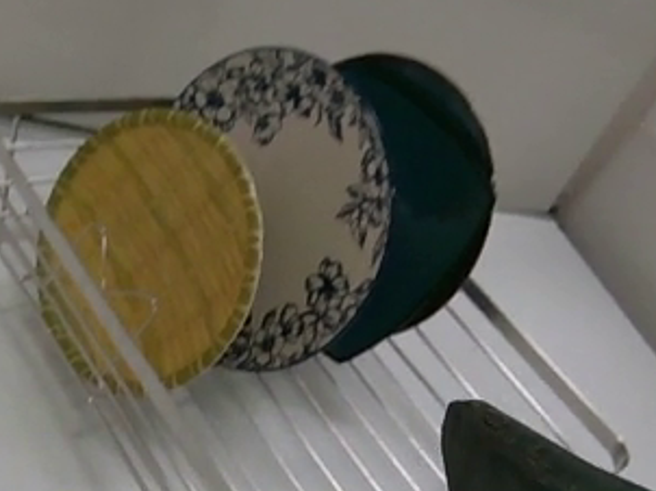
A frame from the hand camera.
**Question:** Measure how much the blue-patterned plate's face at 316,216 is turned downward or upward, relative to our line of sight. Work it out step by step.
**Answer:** Normal (right, down, forward): (-0.57, -0.04, -0.82)
Result: Up by 5°

